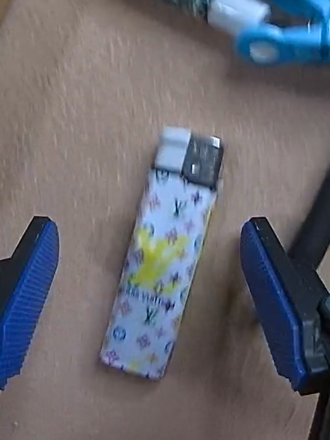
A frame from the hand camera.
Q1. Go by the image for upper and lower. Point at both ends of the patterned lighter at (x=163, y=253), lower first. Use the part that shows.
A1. (x=132, y=374) and (x=191, y=130)

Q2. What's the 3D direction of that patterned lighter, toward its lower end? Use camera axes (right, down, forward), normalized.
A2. (-0.22, 0.97, 0.04)

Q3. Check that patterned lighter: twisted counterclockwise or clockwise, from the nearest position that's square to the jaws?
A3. clockwise

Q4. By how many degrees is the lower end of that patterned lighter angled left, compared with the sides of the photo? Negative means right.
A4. 14

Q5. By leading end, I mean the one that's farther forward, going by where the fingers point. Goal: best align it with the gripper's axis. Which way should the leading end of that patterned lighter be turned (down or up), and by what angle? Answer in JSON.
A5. {"turn": "down", "degrees": 64}

